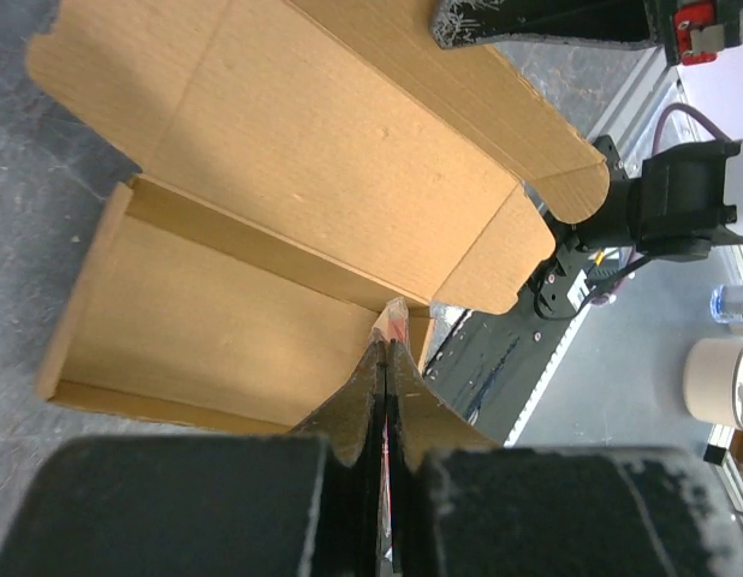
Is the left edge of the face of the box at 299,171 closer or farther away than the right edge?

Closer.

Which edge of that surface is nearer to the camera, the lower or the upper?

The upper edge.

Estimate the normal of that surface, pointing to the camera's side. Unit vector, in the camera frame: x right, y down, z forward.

[0.31, 0.56, -0.77]

